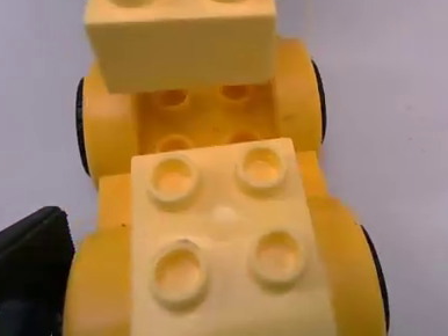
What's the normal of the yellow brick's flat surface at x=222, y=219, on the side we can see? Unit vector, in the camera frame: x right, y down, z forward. x=-0.04, y=-0.48, z=-0.88
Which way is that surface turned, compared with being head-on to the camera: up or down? Up
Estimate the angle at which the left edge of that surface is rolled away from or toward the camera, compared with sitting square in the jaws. 5° toward
